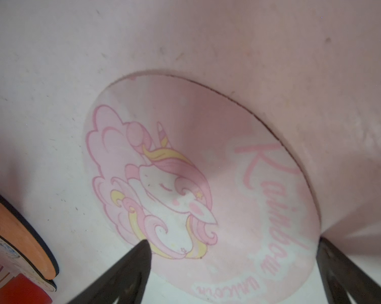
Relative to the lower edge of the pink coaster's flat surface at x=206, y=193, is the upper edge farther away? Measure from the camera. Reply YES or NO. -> NO
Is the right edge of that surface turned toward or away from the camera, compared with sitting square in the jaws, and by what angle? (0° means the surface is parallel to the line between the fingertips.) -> 19 degrees toward
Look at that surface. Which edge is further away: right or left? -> left
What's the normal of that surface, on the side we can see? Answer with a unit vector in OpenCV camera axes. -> x=-0.54, y=0.40, z=-0.74
